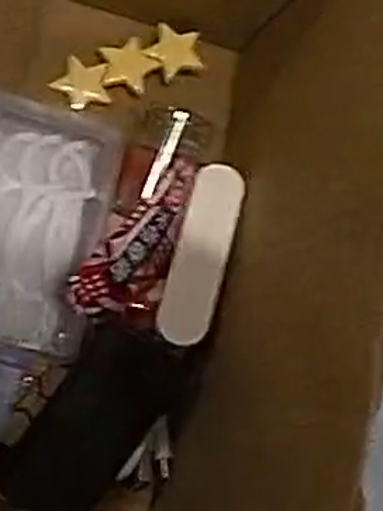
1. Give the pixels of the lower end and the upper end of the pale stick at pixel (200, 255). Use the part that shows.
(176, 345) and (223, 165)
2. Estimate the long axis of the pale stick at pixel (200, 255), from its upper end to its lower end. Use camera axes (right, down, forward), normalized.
(-0.24, 0.93, -0.29)
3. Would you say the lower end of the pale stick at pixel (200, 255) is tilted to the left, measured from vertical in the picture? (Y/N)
Y
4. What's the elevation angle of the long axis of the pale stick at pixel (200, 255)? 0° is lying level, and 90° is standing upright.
1 deg
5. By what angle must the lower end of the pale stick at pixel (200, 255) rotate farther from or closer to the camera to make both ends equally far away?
Turn it 17 deg farther from the camera
